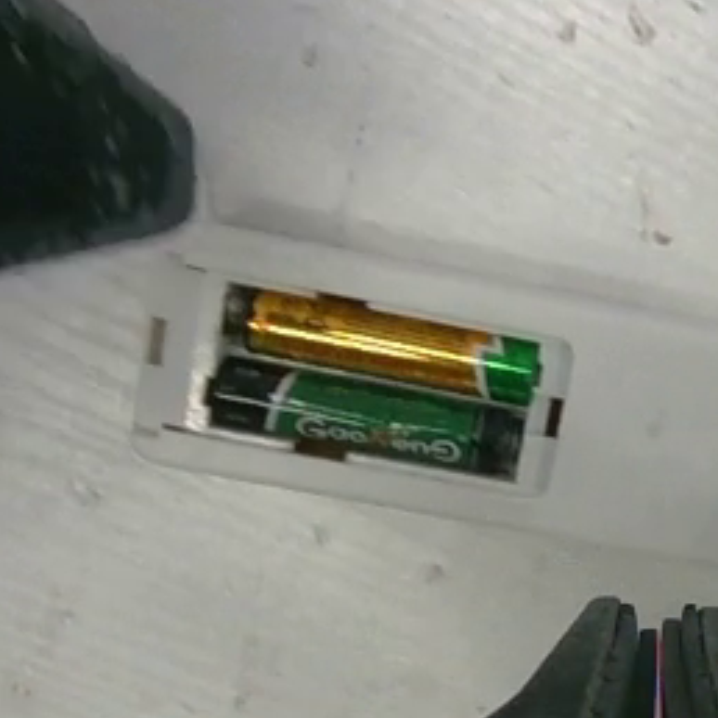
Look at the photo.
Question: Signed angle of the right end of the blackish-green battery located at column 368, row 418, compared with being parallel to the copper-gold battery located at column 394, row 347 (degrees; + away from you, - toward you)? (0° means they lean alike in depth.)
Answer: -1

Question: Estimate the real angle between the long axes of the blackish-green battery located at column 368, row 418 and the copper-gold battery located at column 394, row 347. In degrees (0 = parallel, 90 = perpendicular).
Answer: 2 deg

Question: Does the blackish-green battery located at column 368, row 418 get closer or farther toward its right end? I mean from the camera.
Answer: closer

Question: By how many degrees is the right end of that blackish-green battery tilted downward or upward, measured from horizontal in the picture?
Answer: down by 11 deg

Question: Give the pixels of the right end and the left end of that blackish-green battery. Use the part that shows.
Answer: column 520, row 448 and column 207, row 386

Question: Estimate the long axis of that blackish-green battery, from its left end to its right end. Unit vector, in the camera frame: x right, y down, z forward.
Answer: (0.96, 0.19, -0.21)

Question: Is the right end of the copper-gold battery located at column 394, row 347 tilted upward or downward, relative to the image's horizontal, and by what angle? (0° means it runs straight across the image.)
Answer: down by 12 deg

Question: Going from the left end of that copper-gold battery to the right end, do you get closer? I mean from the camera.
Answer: yes

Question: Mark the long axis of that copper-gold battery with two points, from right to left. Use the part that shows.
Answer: column 539, row 379 and column 241, row 314

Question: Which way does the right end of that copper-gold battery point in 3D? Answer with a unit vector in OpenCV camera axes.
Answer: (0.96, 0.20, -0.19)

